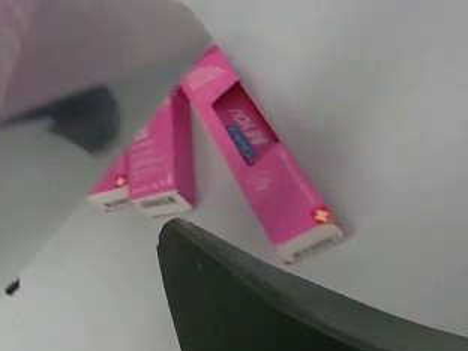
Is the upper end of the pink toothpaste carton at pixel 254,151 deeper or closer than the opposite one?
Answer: Deeper.
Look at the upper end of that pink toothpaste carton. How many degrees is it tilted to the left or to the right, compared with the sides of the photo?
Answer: 32 degrees left.
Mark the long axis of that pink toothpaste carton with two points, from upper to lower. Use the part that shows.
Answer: 195,57 and 315,252
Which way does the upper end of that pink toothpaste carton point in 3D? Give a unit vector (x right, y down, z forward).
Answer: [-0.38, -0.73, 0.57]
